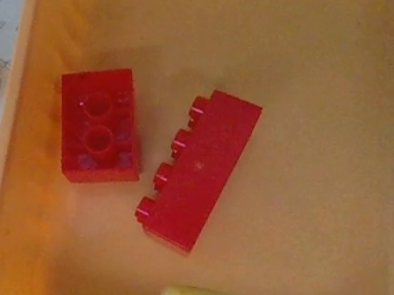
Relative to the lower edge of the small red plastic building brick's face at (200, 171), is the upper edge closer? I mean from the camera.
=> No
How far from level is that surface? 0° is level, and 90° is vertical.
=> 2 deg
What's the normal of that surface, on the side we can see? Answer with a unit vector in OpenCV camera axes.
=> [0.03, -0.25, -0.97]
